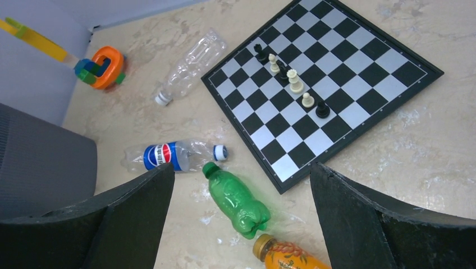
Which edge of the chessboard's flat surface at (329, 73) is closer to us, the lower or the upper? The lower edge.
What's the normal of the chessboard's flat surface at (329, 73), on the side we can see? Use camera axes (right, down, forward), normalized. [-0.39, -0.31, -0.87]
